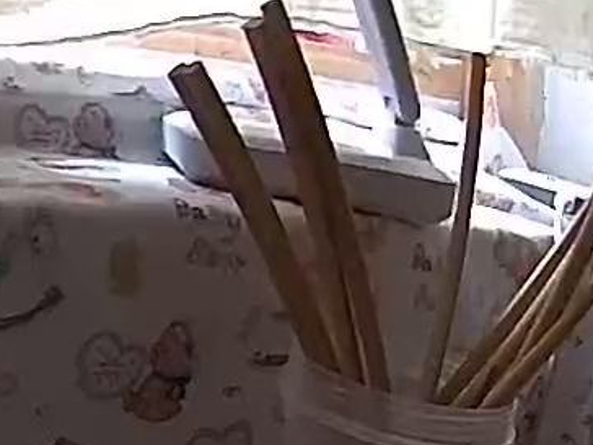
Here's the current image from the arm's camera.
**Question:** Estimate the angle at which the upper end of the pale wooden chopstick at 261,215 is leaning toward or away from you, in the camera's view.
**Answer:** 25° toward me

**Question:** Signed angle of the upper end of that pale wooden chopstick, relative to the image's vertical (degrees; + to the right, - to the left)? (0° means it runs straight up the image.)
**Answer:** -25

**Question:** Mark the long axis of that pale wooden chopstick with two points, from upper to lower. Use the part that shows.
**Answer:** 182,64 and 328,372

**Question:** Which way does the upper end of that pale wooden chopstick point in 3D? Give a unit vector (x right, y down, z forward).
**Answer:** (-0.40, -0.81, -0.44)

